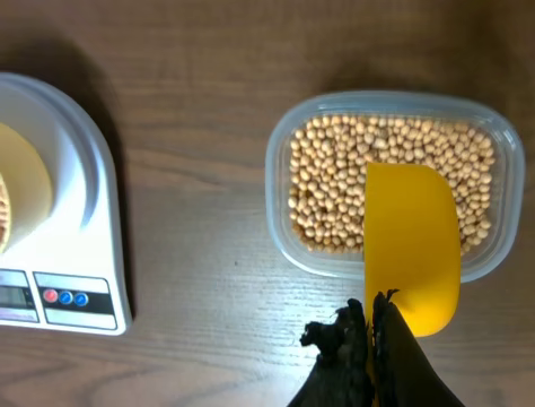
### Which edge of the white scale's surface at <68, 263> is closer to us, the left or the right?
right

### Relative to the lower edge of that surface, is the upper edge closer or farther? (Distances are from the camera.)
closer

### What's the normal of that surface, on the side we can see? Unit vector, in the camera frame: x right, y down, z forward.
(-0.29, 0.34, -0.89)

